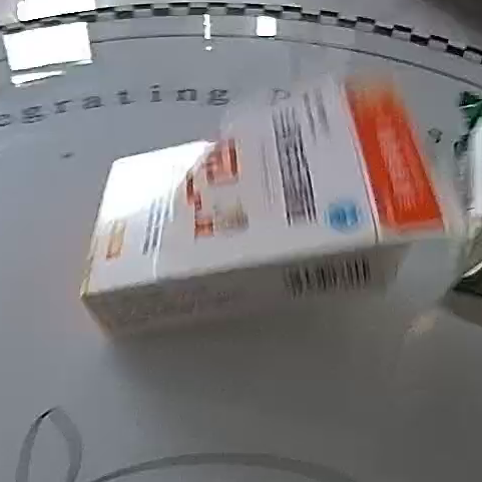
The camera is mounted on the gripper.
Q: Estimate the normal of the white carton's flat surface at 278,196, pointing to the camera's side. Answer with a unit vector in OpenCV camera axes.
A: [-0.27, -0.58, -0.77]
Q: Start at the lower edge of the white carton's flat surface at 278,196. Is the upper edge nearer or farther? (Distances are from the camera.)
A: Farther.
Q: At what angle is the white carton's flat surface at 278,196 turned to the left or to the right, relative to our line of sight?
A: Left by 17 degrees.
